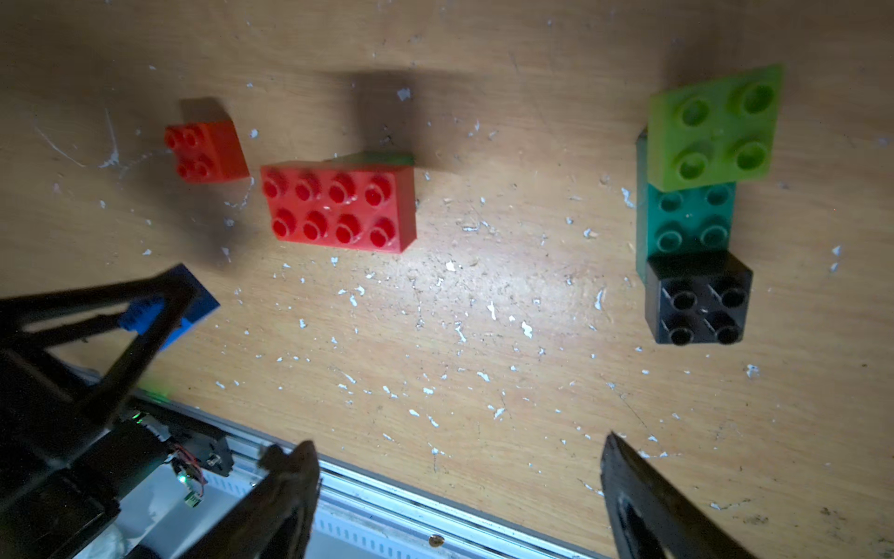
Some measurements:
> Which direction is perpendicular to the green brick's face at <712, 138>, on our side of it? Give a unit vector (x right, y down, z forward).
[-0.26, 0.43, -0.87]
